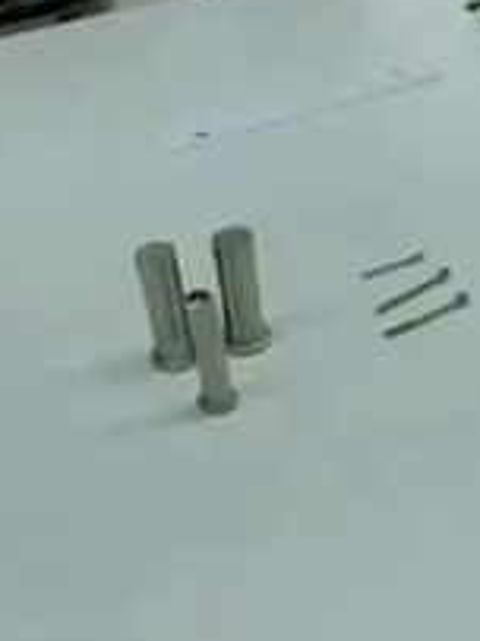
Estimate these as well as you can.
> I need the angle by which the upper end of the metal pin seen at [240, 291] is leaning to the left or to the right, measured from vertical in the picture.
9 degrees to the left
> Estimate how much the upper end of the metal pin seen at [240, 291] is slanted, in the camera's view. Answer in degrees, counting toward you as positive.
36
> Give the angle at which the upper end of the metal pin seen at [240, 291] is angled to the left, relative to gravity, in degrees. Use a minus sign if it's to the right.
1
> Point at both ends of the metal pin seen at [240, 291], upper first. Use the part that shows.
[230, 227] and [250, 355]
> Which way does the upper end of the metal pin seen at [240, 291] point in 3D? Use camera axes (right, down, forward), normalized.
(-0.13, -0.78, -0.61)
